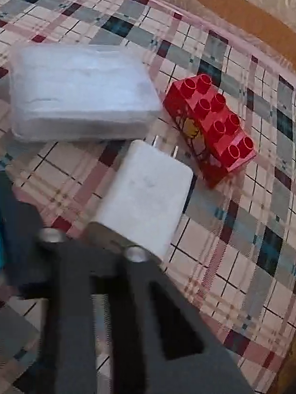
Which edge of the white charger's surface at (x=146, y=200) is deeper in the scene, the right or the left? Right.
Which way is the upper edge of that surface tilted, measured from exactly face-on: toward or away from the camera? Away.
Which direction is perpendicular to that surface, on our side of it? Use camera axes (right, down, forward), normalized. [0.40, -0.40, -0.82]
